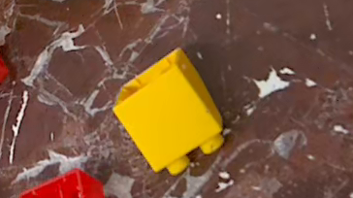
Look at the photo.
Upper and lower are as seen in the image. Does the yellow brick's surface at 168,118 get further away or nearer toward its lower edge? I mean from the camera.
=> further away
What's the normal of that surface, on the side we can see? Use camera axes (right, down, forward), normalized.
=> [-0.07, 0.25, -0.97]
